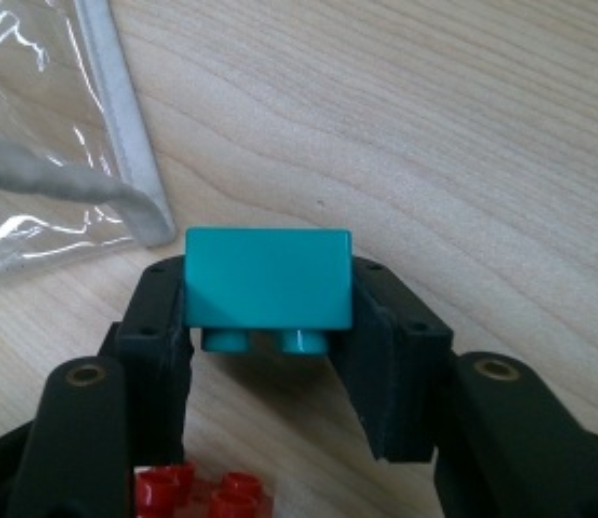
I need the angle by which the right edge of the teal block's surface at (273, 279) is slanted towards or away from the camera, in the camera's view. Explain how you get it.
Normal (right, down, forward): [0.09, -0.12, -0.99]
Result: 2° away from the camera

